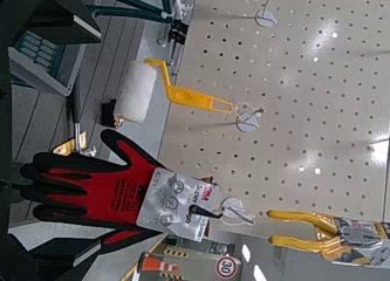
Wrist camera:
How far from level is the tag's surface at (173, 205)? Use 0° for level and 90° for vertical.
11 degrees
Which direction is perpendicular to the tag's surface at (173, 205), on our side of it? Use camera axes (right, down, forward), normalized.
(0.10, -0.04, -0.99)
